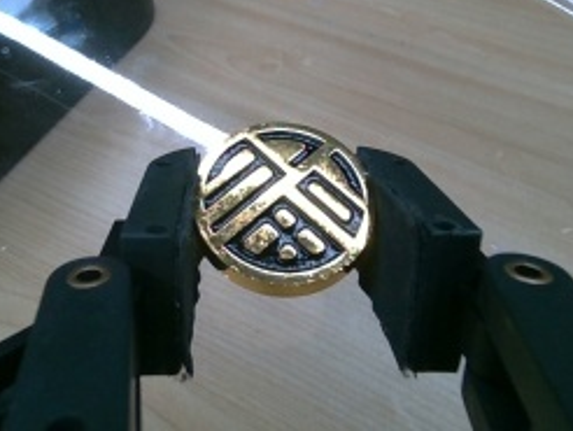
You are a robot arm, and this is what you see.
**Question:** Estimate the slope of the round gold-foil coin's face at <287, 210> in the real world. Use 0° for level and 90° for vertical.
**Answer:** 6 degrees

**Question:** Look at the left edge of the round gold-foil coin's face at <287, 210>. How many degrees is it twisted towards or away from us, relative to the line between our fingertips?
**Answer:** away by 4 degrees

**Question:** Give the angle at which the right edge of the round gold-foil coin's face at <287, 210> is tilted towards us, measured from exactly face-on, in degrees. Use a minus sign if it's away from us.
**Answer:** -2

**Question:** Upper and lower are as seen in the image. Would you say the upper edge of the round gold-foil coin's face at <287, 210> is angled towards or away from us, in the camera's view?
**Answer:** away

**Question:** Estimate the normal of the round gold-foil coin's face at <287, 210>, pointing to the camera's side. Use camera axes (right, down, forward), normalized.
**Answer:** x=0.03, y=-0.40, z=-0.91

